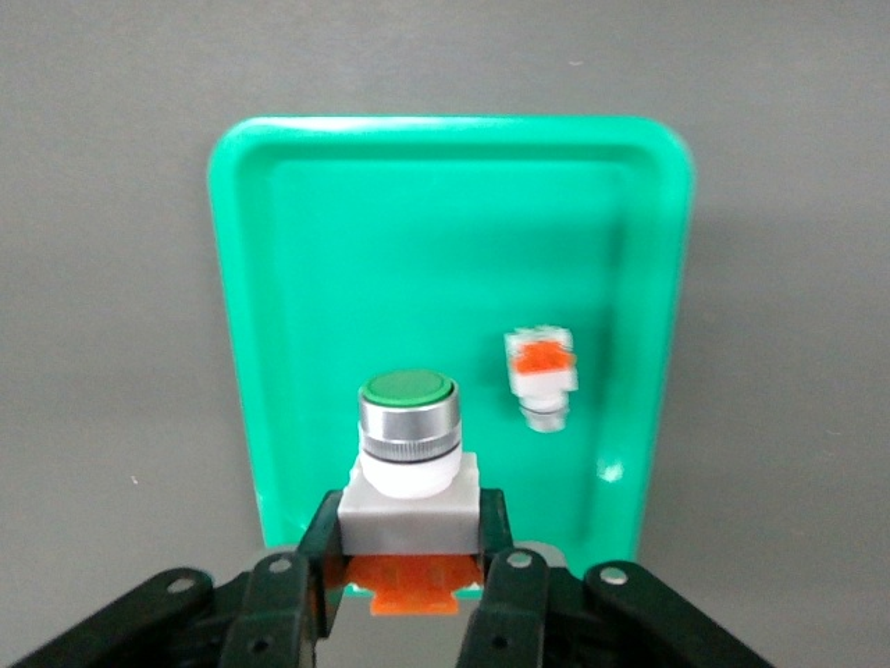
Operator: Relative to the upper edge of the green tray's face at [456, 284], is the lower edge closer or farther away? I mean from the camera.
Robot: farther away
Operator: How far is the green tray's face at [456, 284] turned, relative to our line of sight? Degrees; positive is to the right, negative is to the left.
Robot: -1
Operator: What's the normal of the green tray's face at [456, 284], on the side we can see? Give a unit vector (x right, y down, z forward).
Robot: (-0.03, 0.35, -0.94)
